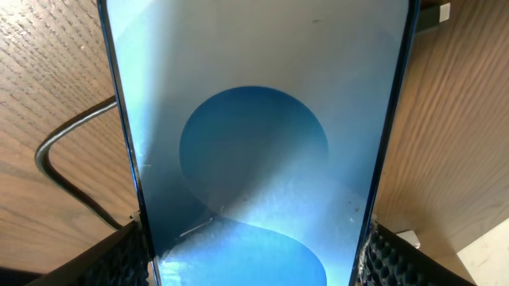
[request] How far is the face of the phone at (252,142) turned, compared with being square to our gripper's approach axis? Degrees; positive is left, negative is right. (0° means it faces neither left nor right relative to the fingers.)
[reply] 2
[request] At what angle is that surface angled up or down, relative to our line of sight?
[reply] Down by 22°.
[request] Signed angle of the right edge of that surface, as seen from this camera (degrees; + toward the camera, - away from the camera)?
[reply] 3
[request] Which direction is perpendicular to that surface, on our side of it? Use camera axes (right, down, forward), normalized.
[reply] x=-0.05, y=0.38, z=-0.92
